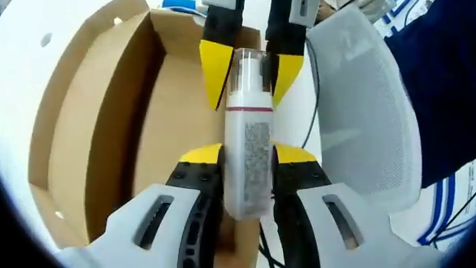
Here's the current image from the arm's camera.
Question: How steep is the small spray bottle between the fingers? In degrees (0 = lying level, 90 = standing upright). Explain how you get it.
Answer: Ends: lower [246, 220]; upper [250, 49]
Axis, upper to lower (right, down, forward): x=-0.03, y=1.00, z=0.03
Up: x=0.28, y=-0.21, z=-0.94
Result: 14 degrees.

